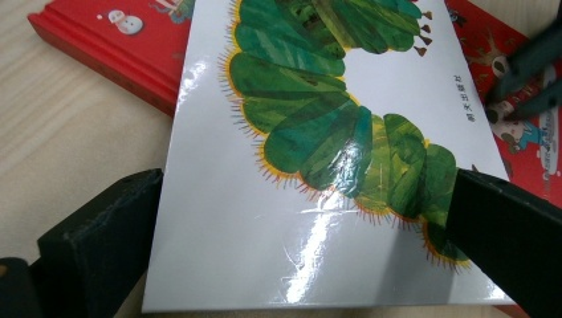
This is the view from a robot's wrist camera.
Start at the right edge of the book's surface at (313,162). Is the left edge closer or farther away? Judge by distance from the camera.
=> closer
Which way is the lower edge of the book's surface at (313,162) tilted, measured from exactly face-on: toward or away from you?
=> toward me
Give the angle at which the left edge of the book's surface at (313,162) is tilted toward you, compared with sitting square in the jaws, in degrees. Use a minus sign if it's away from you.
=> 14
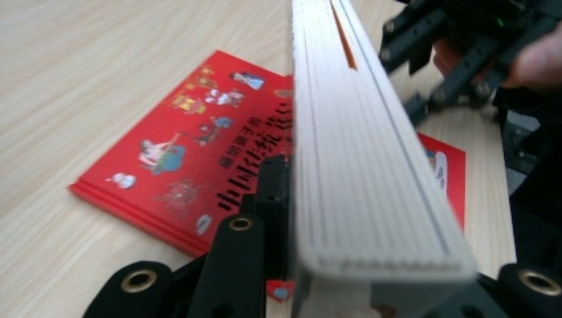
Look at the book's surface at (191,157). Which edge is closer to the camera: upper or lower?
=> the lower edge
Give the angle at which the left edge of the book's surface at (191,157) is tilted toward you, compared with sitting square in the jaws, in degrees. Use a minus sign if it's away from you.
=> 9
